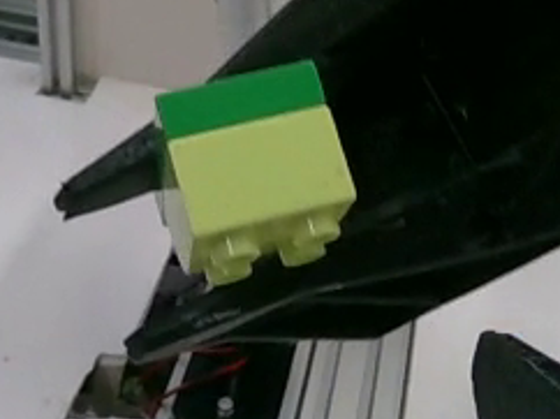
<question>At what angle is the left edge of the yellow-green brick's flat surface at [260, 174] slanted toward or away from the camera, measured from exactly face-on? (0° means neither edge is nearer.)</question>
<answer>Toward by 6 degrees.</answer>
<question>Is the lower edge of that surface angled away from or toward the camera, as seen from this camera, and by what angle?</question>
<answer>Toward by 19 degrees.</answer>
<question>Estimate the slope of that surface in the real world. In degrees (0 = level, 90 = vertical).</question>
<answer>35 degrees.</answer>
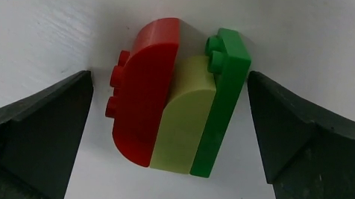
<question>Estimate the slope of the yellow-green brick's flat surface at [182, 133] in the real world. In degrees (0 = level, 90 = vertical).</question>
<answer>0 degrees.</answer>
